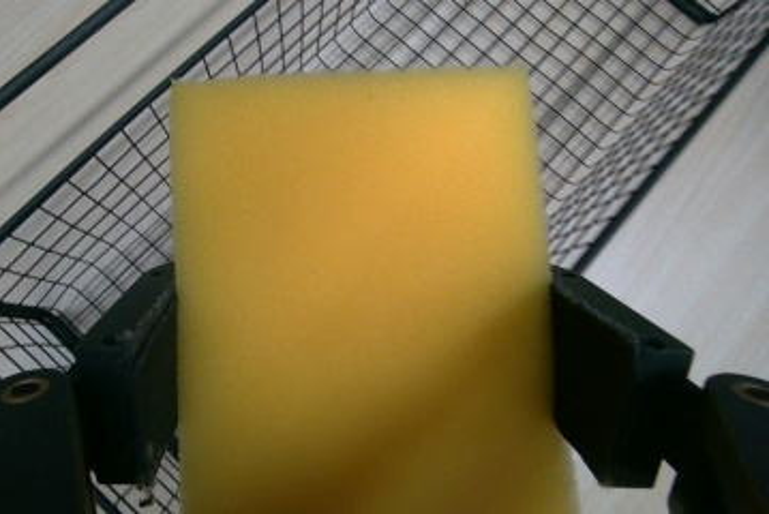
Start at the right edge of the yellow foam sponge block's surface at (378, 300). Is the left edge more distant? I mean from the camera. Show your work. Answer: Normal (right, down, forward): [0.20, -0.04, -0.98]
Result: no
